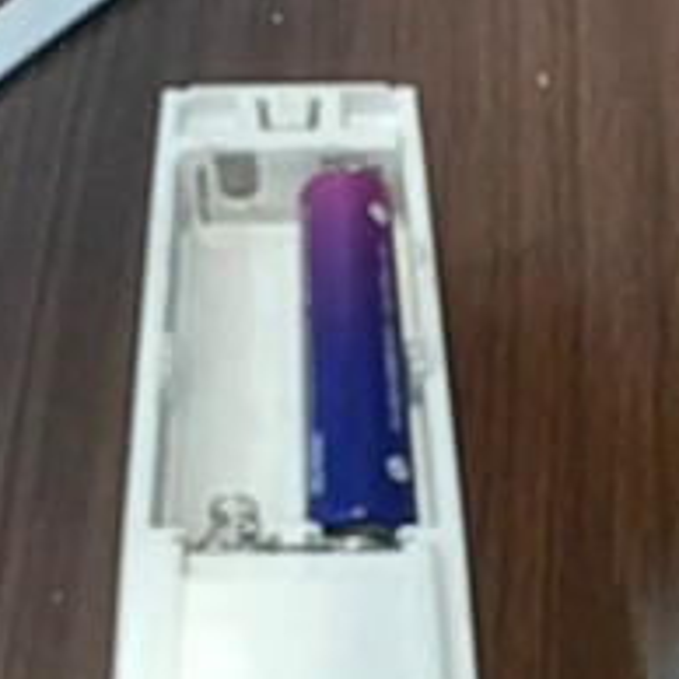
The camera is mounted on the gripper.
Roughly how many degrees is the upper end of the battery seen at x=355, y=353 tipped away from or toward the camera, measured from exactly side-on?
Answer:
away by 38 degrees
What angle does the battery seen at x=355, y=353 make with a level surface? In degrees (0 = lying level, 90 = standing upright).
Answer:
3 degrees
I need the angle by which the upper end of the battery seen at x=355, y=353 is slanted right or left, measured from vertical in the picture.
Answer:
left by 1 degree
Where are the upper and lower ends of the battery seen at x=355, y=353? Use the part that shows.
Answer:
x=350, y=168 and x=358, y=538
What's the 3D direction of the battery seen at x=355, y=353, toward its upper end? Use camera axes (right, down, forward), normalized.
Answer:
[-0.01, -0.80, 0.60]
